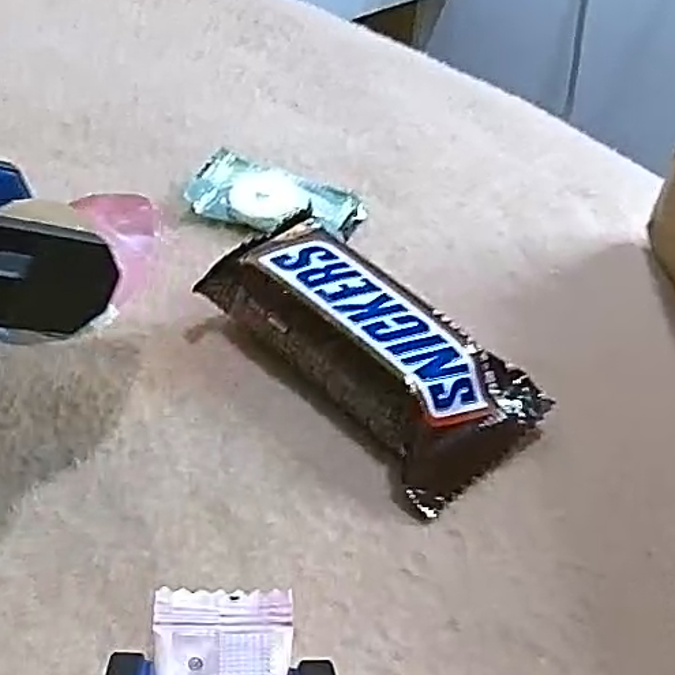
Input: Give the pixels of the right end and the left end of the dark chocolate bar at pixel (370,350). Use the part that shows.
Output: (503,469) and (234,235)
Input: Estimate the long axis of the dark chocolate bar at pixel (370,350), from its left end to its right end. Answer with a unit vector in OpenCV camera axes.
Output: [0.72, 0.62, -0.32]
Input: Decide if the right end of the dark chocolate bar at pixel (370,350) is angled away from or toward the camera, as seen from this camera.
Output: toward
